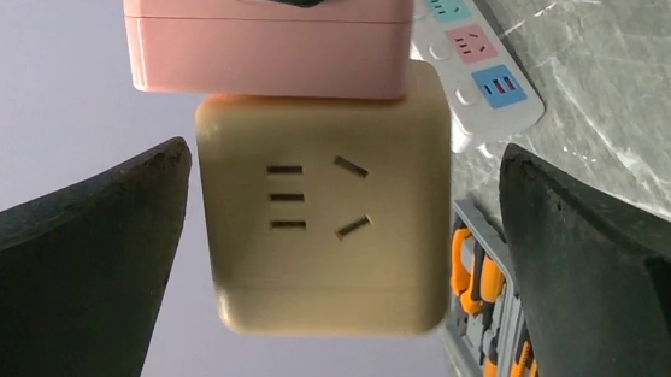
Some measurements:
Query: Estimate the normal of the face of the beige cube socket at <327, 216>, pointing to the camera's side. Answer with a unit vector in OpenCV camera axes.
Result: (-0.10, 0.42, -0.90)
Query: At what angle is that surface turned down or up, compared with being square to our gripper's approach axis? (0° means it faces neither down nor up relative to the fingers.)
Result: 37° up
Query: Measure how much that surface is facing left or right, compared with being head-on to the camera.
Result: 7° left
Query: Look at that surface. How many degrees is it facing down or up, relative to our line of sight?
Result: 28° down
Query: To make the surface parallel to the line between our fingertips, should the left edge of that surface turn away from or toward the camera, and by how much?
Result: turn it 2° toward the camera
